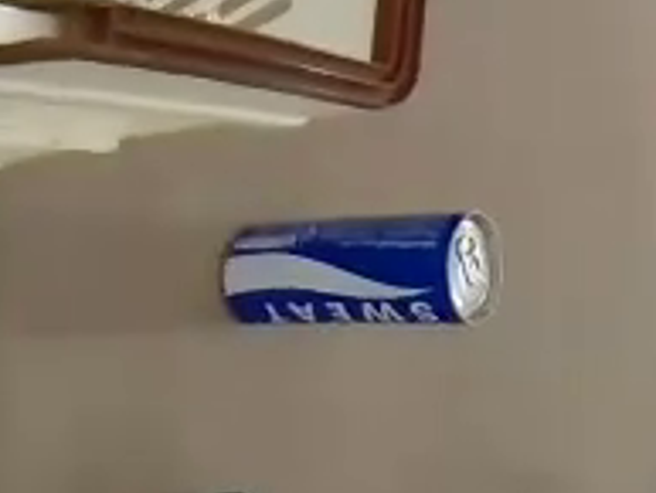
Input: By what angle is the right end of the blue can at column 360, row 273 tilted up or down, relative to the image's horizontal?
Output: 3° up
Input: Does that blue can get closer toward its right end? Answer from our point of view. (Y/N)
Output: Y
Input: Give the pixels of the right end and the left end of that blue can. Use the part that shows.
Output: column 497, row 269 and column 222, row 282
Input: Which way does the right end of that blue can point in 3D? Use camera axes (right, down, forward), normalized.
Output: [0.81, -0.03, -0.58]
